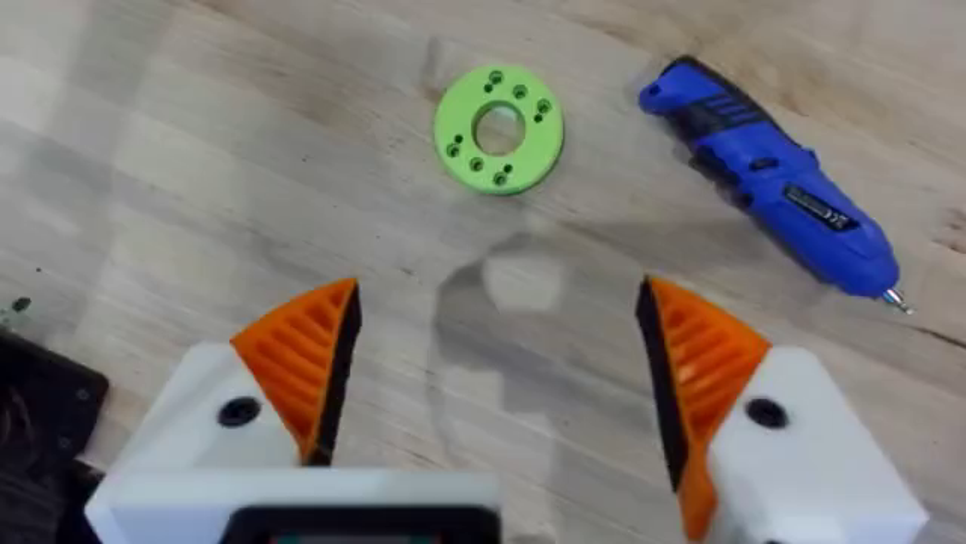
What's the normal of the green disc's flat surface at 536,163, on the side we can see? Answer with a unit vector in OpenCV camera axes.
x=-0.08, y=0.07, z=-0.99
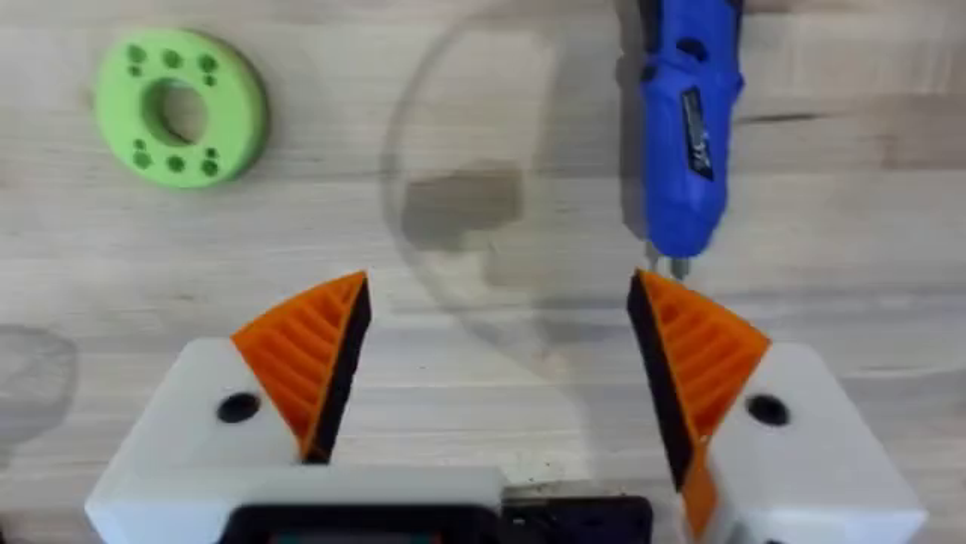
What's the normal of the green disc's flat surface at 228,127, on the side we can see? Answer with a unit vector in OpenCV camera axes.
x=-0.02, y=0.32, z=-0.95
